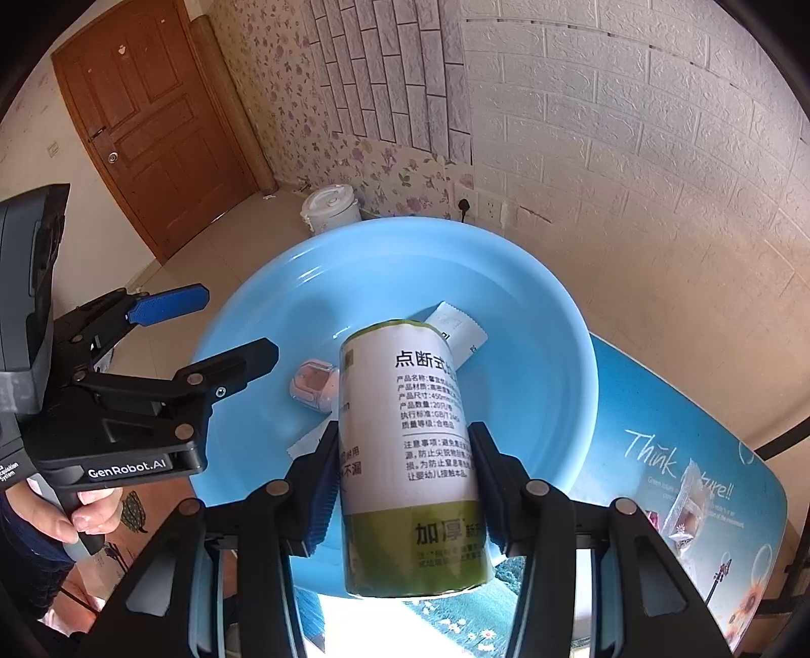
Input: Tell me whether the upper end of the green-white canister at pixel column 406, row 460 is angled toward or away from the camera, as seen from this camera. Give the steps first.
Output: Ends: upper column 390, row 320; lower column 423, row 597
Axis, lower to upper (right, down, forward): (-0.11, -0.81, 0.57)
Result: away
